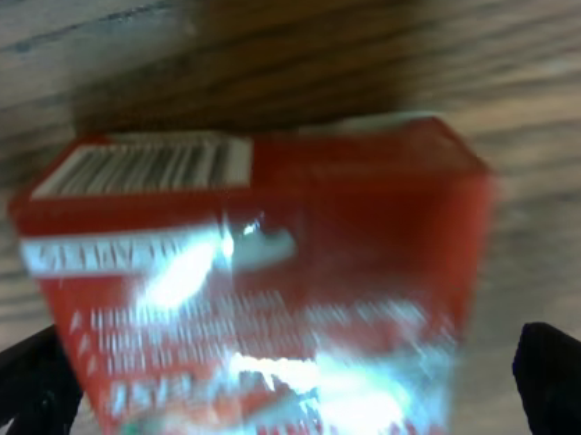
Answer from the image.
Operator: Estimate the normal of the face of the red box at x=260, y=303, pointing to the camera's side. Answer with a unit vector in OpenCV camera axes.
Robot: (0.05, 0.46, -0.88)
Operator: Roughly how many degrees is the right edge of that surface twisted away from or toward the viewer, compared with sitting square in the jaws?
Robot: 4 degrees away
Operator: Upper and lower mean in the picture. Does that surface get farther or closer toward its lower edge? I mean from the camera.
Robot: farther
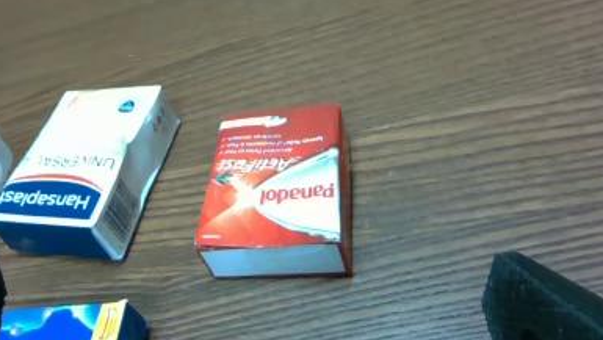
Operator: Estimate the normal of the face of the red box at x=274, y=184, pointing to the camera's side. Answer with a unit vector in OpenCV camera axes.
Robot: (-0.19, -0.60, -0.78)
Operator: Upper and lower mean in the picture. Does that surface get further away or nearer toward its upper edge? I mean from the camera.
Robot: further away
